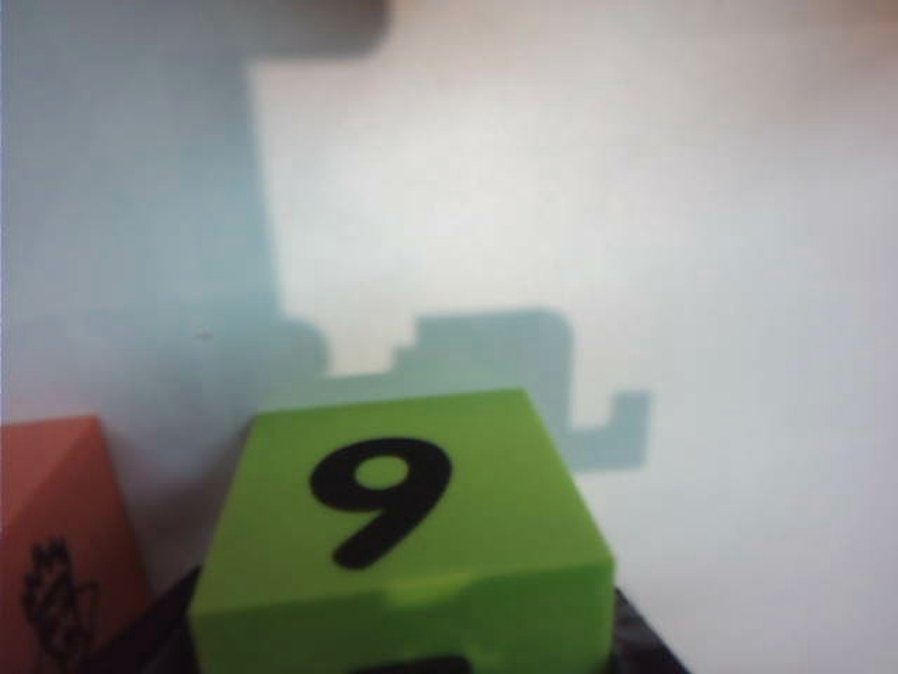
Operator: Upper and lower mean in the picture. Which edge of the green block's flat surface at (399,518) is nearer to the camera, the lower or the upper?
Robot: lower
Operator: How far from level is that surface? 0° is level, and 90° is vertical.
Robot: 89 degrees
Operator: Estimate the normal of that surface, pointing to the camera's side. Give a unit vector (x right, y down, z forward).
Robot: x=-0.03, y=-0.94, z=-0.35
